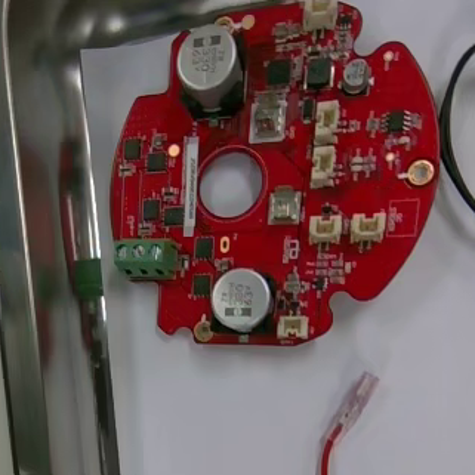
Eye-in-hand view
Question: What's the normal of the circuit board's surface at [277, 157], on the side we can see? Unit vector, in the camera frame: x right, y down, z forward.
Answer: (-0.14, -0.23, -0.96)

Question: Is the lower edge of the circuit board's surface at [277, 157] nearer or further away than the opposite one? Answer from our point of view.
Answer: nearer

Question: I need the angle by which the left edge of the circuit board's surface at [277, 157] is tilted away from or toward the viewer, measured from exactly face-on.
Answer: 6 degrees away

